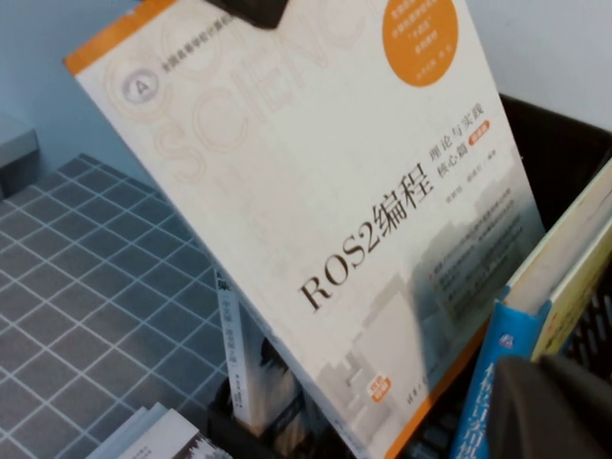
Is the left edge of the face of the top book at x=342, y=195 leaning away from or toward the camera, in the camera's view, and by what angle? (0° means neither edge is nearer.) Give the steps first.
Normal (right, down, forward): (0.64, 0.07, -0.77)
Result: 43° toward
